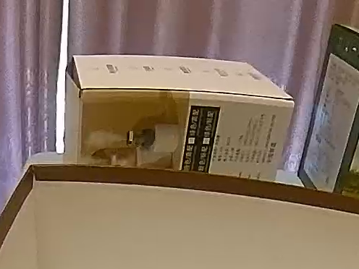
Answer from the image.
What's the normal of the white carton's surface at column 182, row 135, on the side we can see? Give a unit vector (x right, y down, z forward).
(0.21, 0.36, -0.91)
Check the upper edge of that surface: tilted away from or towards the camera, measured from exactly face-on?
towards
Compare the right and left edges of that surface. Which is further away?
right
